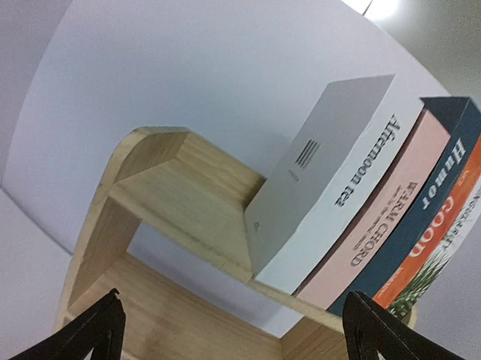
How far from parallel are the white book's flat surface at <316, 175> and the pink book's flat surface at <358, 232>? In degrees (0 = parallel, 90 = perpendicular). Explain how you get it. Normal (right, down, forward): x=-0.85, y=-0.49, z=-0.21
Other normal: x=0.02, y=0.28, z=-0.96
Result: 87 deg
